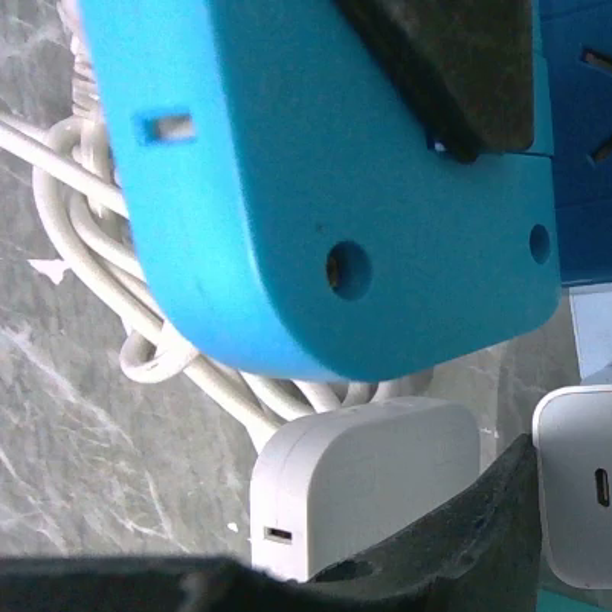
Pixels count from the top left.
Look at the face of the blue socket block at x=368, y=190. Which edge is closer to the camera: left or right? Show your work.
Normal (right, down, forward): [0.65, 0.01, -0.76]
Result: the left edge

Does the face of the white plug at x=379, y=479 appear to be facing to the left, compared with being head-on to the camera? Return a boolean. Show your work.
Normal (right, down, forward): [0.69, 0.03, -0.72]
Result: false

